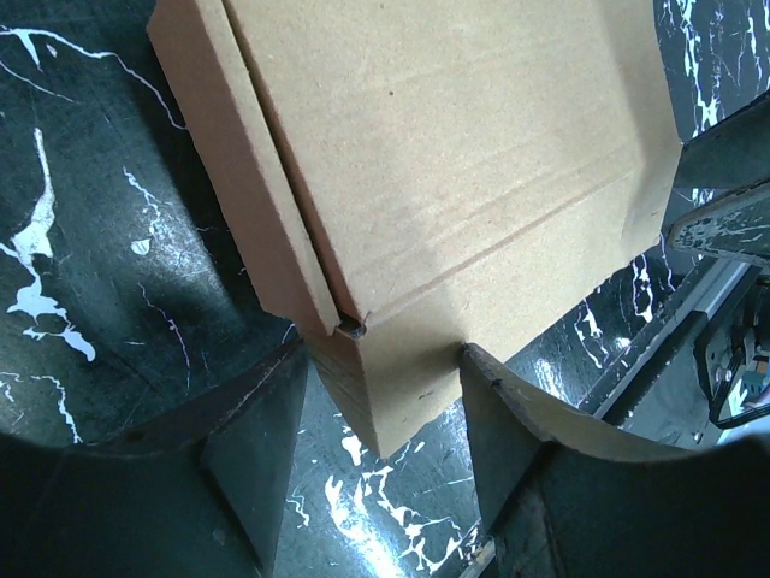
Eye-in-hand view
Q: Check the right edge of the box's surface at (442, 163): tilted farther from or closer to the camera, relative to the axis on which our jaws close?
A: Farther
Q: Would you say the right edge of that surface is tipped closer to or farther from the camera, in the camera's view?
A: Farther
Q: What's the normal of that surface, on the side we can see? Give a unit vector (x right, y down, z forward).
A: [0.56, 0.04, -0.83]
